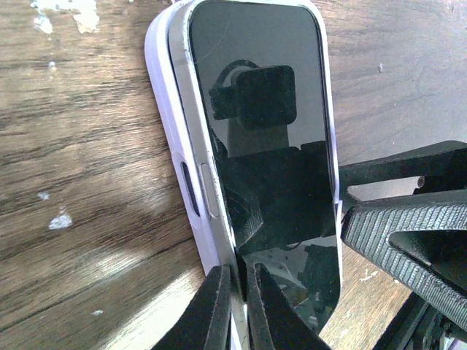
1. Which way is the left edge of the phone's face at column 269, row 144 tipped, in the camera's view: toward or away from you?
toward me
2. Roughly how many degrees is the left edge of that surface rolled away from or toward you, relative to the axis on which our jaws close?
39 deg toward me
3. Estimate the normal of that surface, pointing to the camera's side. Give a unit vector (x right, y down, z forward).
x=0.61, y=0.11, z=-0.78
